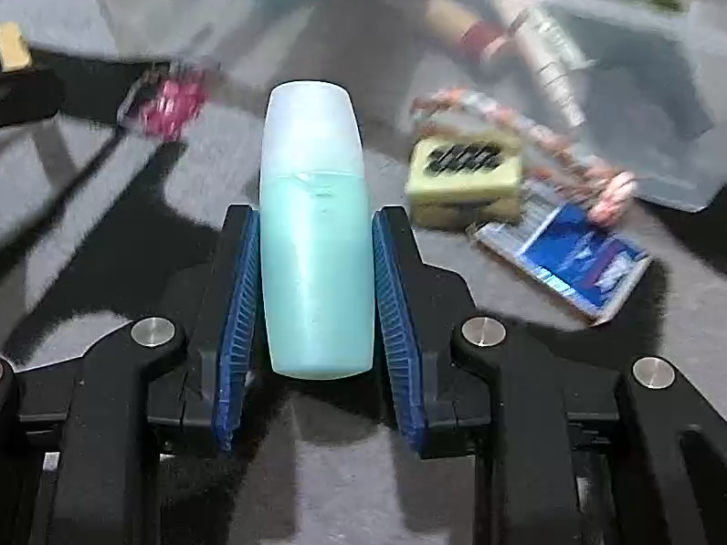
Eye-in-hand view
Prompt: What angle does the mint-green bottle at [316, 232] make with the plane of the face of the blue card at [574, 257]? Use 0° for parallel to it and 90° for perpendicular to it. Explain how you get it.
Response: Ends: upper [308, 81]; lower [324, 381]
Axis, lower to upper (right, down, forward): [-0.09, -0.94, 0.32]
Other normal: [-0.10, -0.42, -0.90]
Result: 7 degrees

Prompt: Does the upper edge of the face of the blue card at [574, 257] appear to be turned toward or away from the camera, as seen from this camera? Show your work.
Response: Normal (right, down, forward): [-0.10, -0.42, -0.90]
Result: Away from the camera

